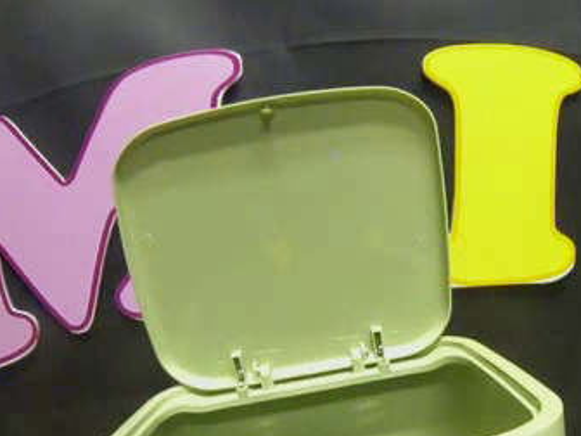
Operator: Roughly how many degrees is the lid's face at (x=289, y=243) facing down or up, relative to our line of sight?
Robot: Down by 4 degrees
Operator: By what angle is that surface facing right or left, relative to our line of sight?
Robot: Left by 2 degrees
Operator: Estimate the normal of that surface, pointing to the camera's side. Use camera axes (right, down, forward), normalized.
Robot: (-0.03, 0.02, -1.00)
